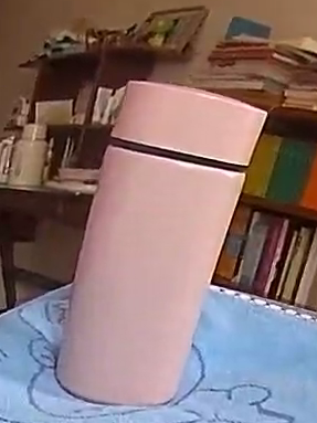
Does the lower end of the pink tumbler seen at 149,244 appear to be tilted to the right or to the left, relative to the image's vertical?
To the left.

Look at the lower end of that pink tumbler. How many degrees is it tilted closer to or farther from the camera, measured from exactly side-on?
13 degrees farther from the camera.

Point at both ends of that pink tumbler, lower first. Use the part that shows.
108,403 and 198,90

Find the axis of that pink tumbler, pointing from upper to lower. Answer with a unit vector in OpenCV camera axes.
(-0.24, 0.96, 0.16)

